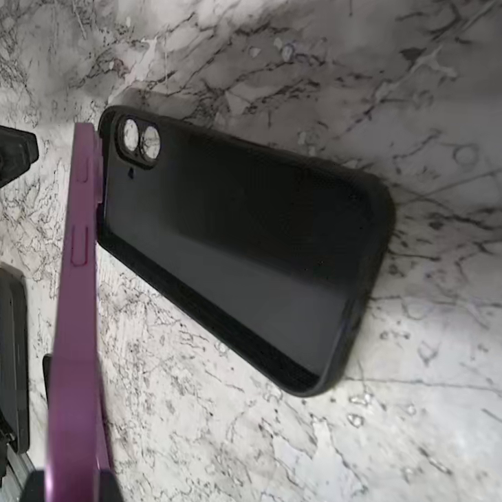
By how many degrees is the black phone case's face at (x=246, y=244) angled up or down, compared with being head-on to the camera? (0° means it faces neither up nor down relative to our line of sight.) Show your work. Normal (right, down, forward): (-0.66, 0.10, -0.75)
Result: 7 degrees down.
